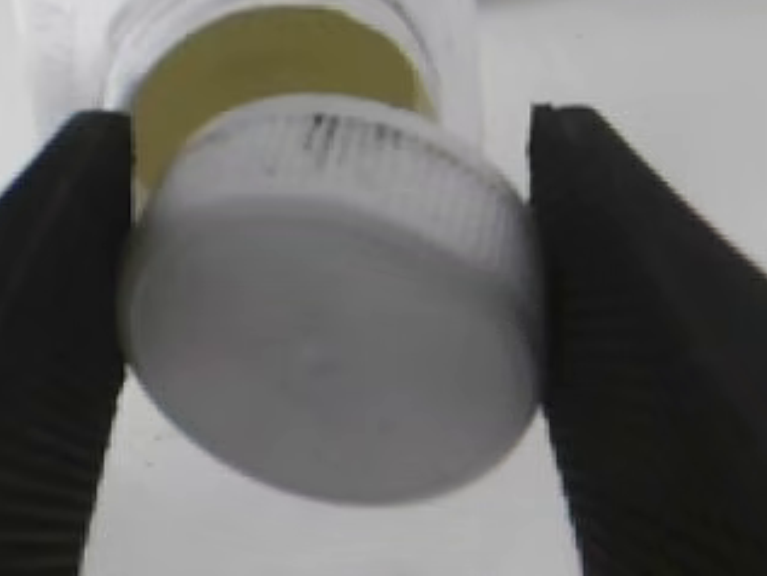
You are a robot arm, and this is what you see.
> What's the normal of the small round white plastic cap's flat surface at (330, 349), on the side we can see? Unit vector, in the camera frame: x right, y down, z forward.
[-0.13, 0.59, -0.80]
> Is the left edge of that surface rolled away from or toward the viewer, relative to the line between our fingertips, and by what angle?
10 deg away.
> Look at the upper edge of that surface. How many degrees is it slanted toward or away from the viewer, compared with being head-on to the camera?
39 deg toward.
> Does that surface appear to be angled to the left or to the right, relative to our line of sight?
Left.
